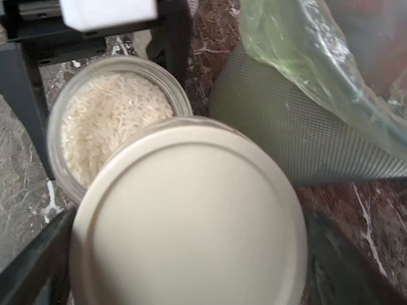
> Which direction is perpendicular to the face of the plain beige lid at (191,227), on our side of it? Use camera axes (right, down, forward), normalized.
x=0.11, y=0.24, z=-0.96
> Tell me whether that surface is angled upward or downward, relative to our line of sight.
down
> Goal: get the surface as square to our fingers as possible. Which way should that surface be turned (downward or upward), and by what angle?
turn it 28° down
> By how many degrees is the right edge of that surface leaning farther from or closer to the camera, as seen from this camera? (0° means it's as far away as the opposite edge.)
5° farther
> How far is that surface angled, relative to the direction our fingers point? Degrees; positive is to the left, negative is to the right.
-4
